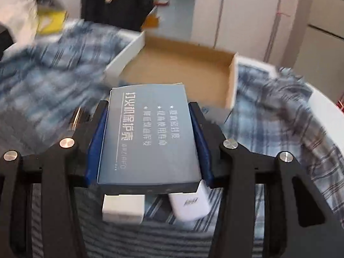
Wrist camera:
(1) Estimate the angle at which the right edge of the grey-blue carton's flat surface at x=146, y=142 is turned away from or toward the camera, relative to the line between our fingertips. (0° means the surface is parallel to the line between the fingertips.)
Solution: 4 deg toward.
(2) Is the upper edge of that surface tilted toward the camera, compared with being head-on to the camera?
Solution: No.
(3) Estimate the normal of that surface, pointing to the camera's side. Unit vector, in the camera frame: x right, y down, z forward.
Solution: (0.04, -0.54, -0.84)
